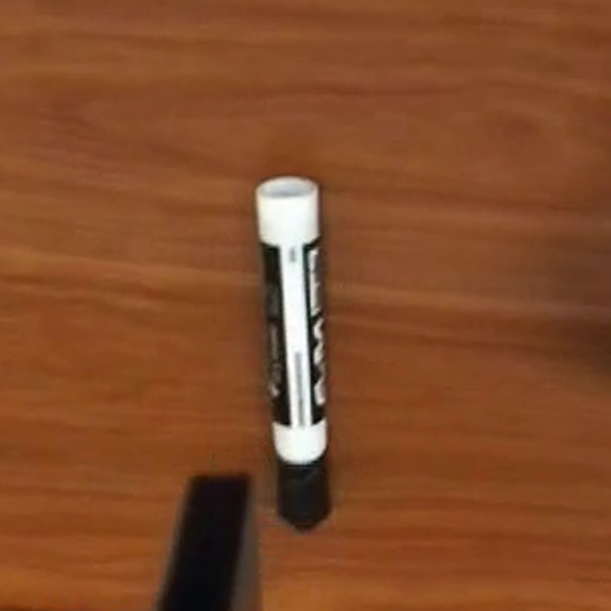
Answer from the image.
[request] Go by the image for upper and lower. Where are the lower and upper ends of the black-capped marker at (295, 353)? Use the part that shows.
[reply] (304, 529) and (287, 176)
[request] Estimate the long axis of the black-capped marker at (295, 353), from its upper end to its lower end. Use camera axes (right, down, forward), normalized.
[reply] x=0.04, y=0.91, z=0.42
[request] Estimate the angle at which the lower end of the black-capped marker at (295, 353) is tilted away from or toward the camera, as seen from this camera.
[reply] 27° away.
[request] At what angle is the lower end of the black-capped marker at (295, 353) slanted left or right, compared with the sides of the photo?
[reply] 3° right.
